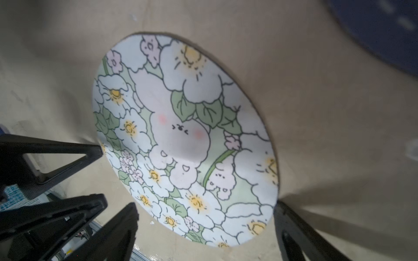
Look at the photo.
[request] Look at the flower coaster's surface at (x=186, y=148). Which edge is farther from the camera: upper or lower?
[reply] lower
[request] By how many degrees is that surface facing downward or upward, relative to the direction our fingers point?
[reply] down by 1°
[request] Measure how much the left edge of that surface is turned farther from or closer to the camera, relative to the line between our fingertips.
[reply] farther by 25°
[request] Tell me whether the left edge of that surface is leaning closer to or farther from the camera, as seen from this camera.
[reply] farther
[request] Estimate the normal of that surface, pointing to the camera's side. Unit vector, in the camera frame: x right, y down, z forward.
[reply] (-0.41, 0.41, -0.81)
